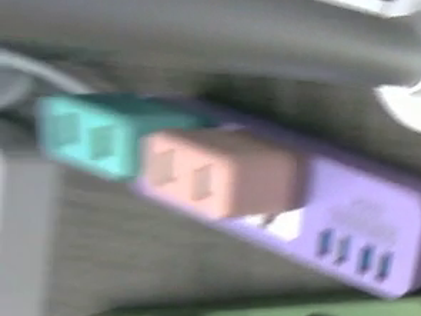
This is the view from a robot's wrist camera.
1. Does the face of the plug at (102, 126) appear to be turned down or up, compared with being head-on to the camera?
down
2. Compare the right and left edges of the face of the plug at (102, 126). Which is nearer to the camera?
the right edge
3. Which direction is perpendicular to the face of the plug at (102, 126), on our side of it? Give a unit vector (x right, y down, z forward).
x=-0.69, y=0.11, z=-0.71
